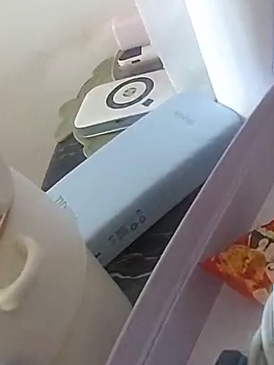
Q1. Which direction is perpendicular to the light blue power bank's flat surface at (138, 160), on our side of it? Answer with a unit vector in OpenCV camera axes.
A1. (-0.36, -0.67, -0.65)

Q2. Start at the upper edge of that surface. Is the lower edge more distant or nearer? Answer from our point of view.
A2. Nearer

